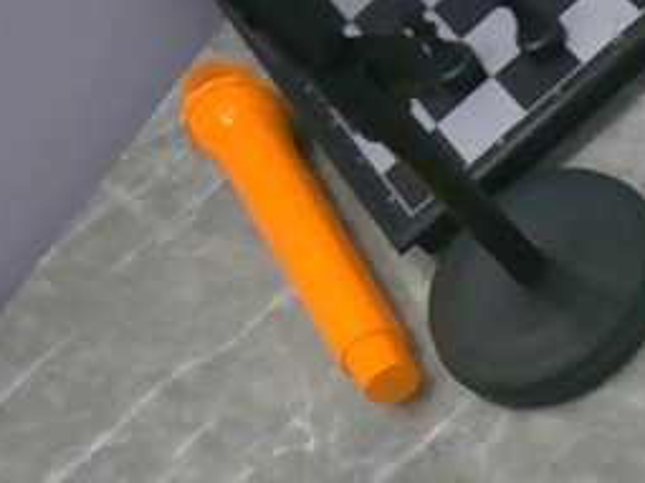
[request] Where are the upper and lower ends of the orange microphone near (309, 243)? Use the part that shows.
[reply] (200, 61) and (404, 403)
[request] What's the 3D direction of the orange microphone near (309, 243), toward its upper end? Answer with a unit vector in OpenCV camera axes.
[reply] x=-0.32, y=-0.60, z=0.73
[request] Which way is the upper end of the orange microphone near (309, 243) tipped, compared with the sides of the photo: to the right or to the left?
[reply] left
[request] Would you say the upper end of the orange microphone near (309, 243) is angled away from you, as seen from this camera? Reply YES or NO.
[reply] YES
